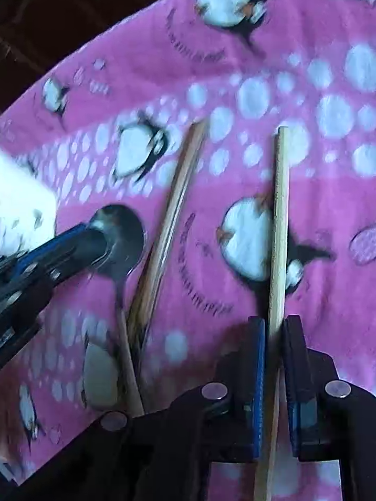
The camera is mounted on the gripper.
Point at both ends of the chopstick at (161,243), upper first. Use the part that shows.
(205,118) and (129,371)
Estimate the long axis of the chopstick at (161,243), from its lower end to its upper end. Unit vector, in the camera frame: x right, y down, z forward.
[0.28, -0.95, 0.10]
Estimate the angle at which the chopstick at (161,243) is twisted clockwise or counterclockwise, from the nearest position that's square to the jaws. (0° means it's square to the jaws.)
CW by 16 degrees
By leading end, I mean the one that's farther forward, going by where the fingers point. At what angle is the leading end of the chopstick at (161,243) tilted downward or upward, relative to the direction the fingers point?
Up by 65 degrees
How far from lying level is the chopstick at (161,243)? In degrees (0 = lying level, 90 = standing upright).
1 degree
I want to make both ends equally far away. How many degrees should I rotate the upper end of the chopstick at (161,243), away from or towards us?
Turn it towards us by 6 degrees
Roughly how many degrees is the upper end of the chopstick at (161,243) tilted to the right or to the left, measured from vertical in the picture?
Right by 17 degrees
